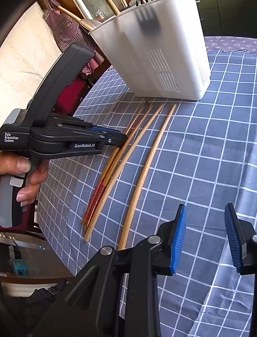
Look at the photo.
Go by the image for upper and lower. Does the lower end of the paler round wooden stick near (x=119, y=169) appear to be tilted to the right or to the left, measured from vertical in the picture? to the left
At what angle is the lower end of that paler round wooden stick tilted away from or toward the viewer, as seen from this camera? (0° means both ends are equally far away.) away from the viewer by 3°
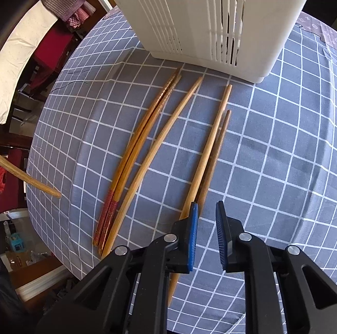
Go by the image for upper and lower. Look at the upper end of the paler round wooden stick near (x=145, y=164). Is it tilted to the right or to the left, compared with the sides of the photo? to the right
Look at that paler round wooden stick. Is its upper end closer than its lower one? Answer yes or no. yes
